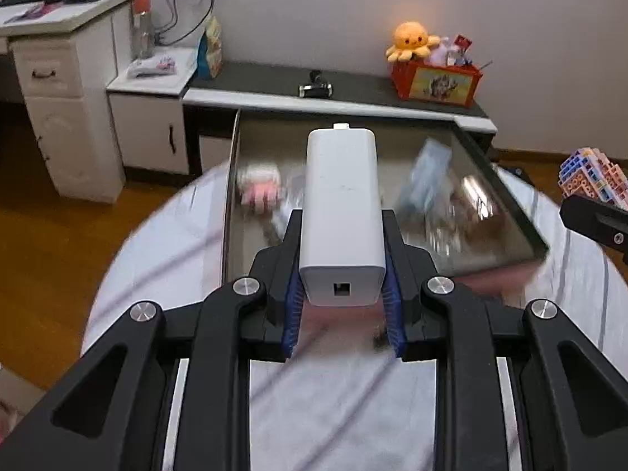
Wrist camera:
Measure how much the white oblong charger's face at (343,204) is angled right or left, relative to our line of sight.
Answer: 0 degrees
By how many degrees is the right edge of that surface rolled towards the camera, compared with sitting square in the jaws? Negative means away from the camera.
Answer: 1
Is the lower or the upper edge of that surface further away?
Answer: upper
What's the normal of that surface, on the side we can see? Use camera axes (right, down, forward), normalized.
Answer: [-0.07, -0.47, -0.88]
